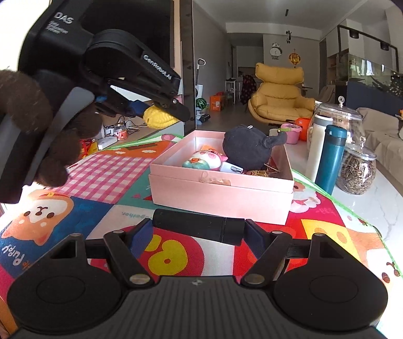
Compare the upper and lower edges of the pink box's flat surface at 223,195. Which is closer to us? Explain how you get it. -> Normal (right, down, forward): (-0.29, 0.38, -0.88)
Result: Upper
